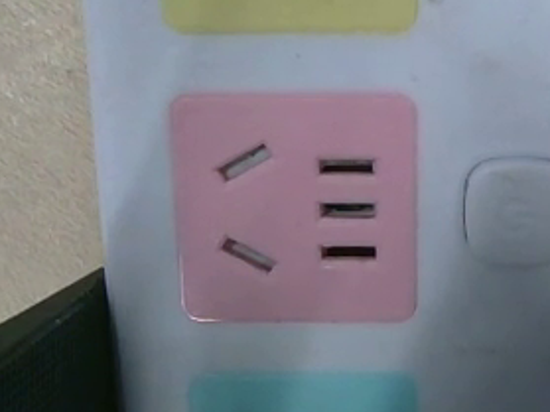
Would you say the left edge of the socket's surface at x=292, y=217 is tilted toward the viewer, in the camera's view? no
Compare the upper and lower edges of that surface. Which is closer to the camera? upper
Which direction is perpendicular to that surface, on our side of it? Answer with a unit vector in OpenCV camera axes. x=-0.18, y=0.27, z=-0.95
